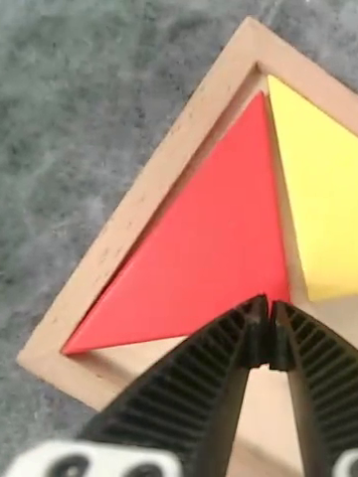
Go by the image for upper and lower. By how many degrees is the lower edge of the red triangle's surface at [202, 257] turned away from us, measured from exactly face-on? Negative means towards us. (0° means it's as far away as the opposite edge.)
5
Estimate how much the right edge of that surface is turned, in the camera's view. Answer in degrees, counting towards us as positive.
7
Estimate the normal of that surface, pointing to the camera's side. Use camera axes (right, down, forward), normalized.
[-0.17, 0.05, -0.98]
